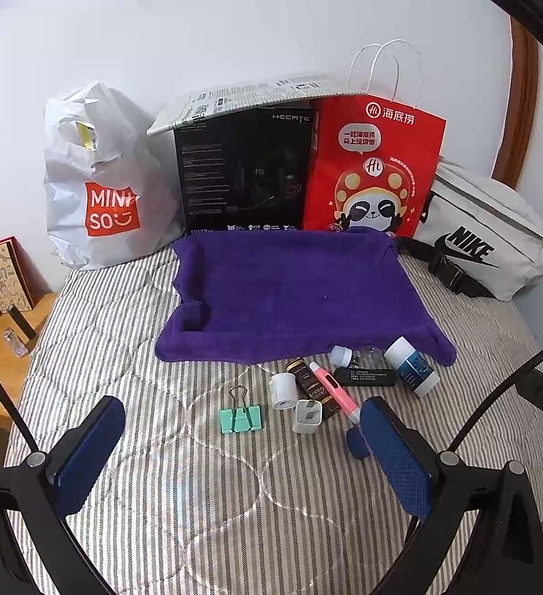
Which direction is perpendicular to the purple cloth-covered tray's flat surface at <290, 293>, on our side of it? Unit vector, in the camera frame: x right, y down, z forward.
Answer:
(0.06, -0.68, -0.73)
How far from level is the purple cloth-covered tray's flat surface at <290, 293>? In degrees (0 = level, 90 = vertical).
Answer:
1 degree
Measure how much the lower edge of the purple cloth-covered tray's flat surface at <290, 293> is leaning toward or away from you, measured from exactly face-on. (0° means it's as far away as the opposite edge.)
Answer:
Toward by 44 degrees
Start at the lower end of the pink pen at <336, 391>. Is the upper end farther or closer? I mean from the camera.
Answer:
Farther
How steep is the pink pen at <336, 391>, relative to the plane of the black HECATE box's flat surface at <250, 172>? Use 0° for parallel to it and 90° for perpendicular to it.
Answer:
62 degrees
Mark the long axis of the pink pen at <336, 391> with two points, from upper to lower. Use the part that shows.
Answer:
<311, 363> and <361, 420>
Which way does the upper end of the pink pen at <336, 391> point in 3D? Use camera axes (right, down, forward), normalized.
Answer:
(-0.58, -0.61, 0.55)
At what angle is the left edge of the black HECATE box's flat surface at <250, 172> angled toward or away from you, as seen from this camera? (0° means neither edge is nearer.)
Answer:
Toward by 5 degrees
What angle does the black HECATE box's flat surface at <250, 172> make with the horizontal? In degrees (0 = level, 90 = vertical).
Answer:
89 degrees
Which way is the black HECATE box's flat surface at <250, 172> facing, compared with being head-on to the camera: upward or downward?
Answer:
Down
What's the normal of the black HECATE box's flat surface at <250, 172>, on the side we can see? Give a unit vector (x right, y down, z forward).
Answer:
(0.12, 0.71, -0.70)
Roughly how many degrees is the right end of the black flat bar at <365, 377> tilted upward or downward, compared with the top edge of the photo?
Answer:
Down by 3 degrees
